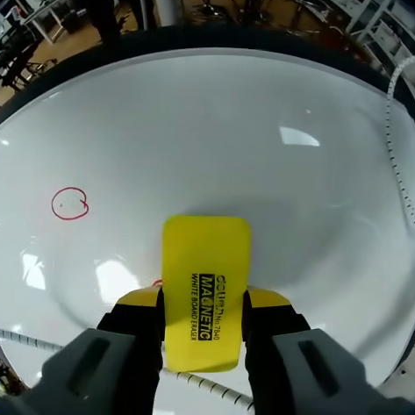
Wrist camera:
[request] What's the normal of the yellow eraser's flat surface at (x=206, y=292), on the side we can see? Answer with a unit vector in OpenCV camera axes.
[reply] x=0.04, y=-0.18, z=-0.98
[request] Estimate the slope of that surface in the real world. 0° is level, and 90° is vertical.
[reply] 6 degrees
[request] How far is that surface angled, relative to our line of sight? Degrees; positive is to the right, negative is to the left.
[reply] 2
